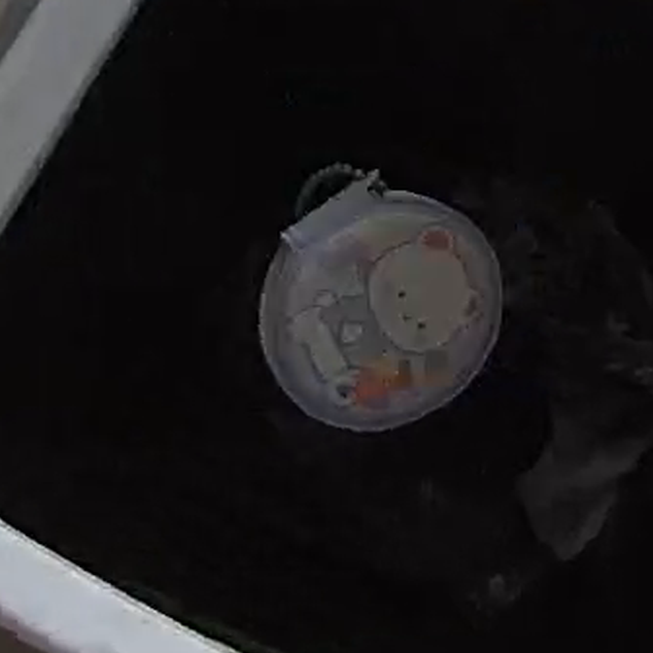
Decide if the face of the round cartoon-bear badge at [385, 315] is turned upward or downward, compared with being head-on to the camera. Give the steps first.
Normal (right, down, forward): (0.07, 0.33, -0.94)
Result: Down.
